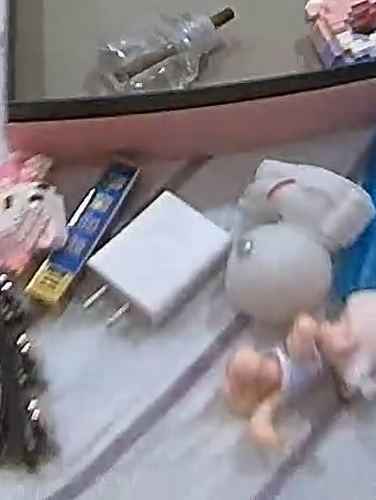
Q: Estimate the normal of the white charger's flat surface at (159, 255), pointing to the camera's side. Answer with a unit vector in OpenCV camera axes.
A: (0.05, -0.36, -0.93)
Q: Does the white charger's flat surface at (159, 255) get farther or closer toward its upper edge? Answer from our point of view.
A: farther
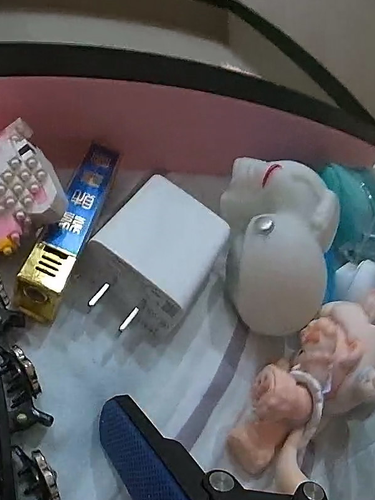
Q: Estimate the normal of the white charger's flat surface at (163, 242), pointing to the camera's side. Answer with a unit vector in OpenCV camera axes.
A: (0.41, -0.60, -0.69)
